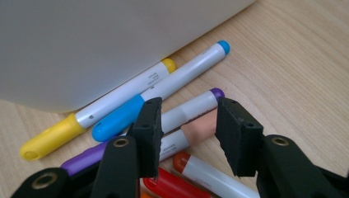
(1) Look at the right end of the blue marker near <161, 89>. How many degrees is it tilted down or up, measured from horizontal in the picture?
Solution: 34° up.
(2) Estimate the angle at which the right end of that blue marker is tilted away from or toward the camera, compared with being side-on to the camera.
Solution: 11° away.
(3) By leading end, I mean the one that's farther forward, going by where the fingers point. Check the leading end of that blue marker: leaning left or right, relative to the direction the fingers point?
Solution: Right.
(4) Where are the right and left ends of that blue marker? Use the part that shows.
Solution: <228, 44> and <92, 136>
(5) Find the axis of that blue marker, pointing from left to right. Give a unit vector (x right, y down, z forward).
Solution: x=0.81, y=-0.56, z=0.19
